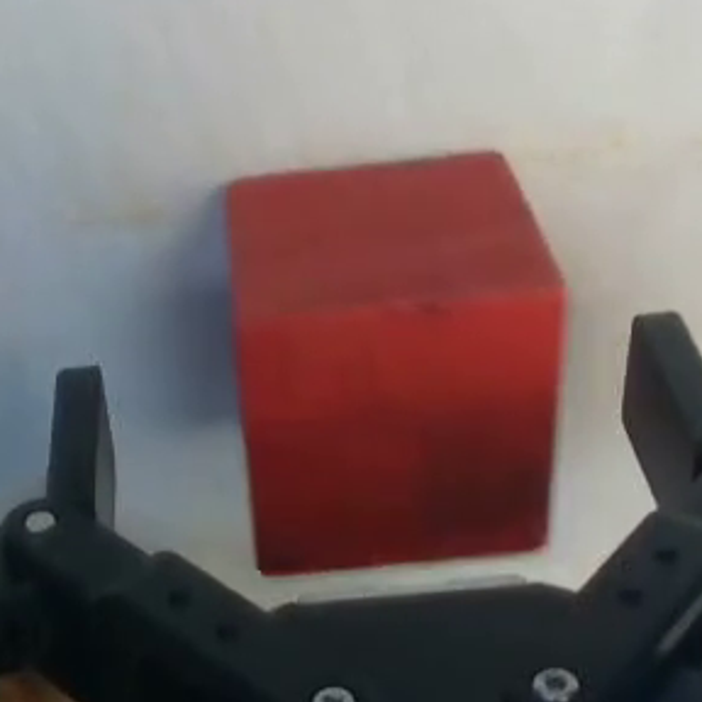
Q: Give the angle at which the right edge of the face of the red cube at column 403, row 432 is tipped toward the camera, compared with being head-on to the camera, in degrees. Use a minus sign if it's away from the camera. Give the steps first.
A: Normal (right, down, forward): (0.13, 0.52, -0.85)
Result: -11
